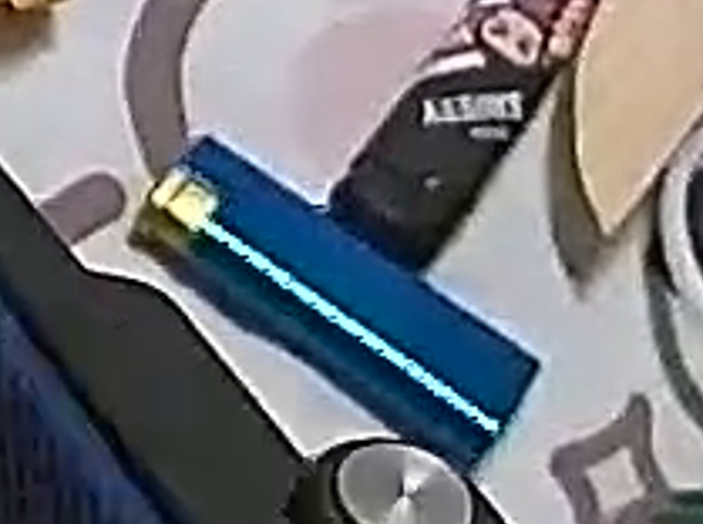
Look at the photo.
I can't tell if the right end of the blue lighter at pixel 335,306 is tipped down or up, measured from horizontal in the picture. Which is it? Down.
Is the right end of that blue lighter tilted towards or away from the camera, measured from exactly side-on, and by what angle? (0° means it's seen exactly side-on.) Towards by 2°.
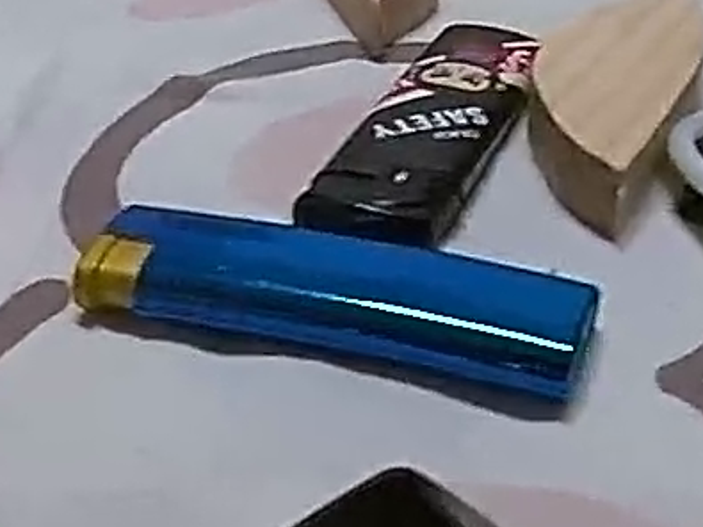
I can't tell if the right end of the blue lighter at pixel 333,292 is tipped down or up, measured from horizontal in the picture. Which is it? Down.
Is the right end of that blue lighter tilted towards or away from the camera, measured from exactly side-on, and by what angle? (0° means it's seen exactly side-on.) Towards by 18°.
